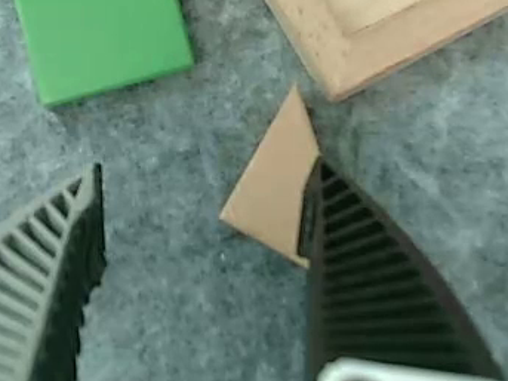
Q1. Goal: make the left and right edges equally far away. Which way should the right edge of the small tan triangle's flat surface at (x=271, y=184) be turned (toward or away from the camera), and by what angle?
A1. turn it 5° toward the camera

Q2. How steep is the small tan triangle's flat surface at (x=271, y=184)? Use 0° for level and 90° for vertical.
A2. 2°

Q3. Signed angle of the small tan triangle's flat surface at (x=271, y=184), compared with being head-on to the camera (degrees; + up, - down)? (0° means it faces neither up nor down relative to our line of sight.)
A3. 1

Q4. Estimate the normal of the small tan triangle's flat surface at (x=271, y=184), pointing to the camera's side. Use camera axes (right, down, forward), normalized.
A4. [0.07, -0.01, -1.00]

